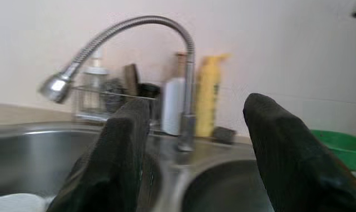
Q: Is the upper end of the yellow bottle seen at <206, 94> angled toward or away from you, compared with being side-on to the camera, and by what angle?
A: toward me by 5 deg
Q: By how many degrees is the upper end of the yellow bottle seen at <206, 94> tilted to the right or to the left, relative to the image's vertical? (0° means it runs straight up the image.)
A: to the right by 5 deg
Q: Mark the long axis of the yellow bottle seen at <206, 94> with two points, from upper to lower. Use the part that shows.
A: <210, 52> and <203, 137>
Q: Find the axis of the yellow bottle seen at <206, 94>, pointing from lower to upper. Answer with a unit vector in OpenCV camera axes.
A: (0.08, -0.99, -0.15)
